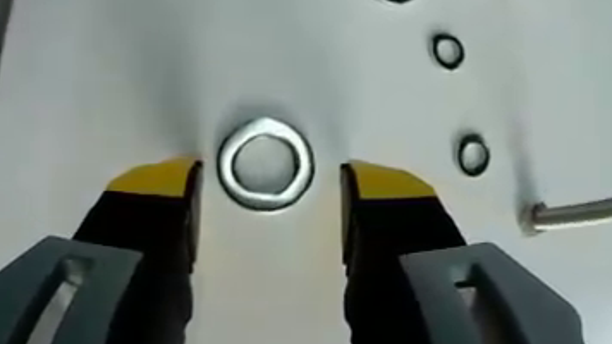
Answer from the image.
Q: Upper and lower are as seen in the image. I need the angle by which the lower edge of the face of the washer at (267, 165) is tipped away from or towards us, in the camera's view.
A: 4 deg towards.
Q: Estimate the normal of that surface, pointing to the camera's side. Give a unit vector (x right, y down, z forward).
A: x=0.17, y=-0.06, z=-0.98
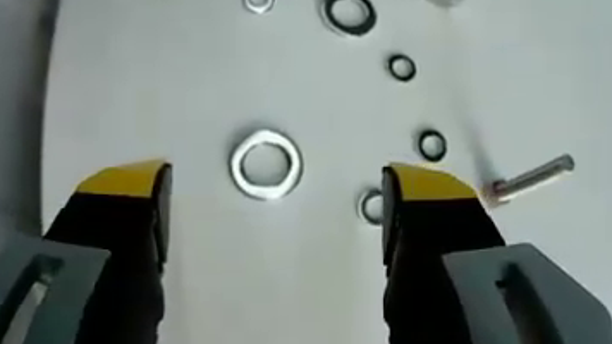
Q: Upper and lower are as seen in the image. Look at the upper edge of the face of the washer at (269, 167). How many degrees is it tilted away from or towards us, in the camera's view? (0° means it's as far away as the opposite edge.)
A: 13 deg away.
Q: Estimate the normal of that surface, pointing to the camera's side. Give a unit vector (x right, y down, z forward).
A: x=0.14, y=-0.21, z=-0.97
